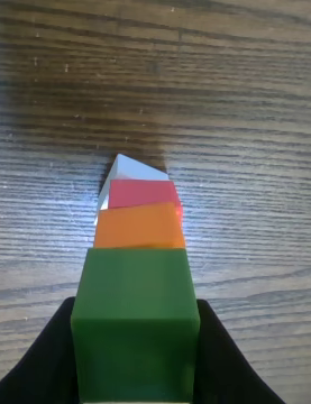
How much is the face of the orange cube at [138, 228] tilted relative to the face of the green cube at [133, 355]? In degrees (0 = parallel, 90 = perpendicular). 81 degrees
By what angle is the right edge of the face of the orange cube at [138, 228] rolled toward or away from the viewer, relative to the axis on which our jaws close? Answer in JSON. {"direction": "toward", "degrees": 4}
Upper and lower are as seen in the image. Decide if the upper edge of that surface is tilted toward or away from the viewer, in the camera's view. Away
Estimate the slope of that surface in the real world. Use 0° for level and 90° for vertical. 87 degrees
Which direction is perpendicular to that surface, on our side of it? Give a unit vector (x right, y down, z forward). (-0.03, -0.90, -0.44)
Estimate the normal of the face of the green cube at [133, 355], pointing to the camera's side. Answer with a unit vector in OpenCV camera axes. (0.01, 0.30, -0.96)
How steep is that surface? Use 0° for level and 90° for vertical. 7 degrees
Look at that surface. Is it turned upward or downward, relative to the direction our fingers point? Up
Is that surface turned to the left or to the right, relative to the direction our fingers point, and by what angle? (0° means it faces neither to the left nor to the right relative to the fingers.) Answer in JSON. {"direction": "left", "degrees": 1}
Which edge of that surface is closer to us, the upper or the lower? Upper
